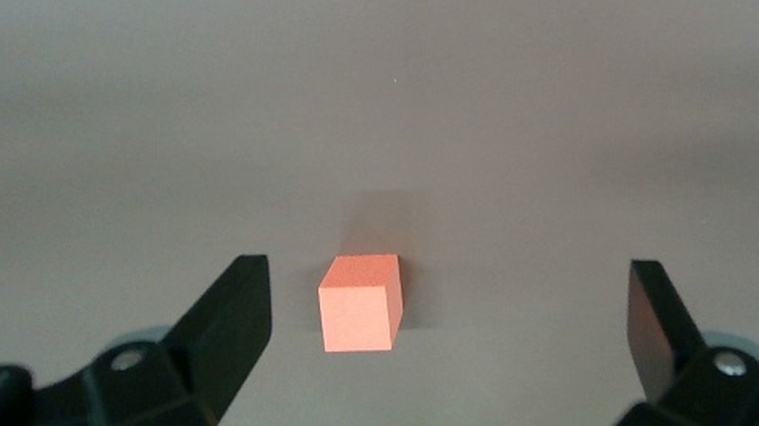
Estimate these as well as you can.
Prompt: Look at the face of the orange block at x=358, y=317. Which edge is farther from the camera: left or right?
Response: the left edge

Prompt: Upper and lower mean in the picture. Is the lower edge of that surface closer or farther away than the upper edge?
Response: farther away

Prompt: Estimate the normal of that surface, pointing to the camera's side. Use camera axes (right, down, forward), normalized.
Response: (-0.19, 0.39, -0.90)

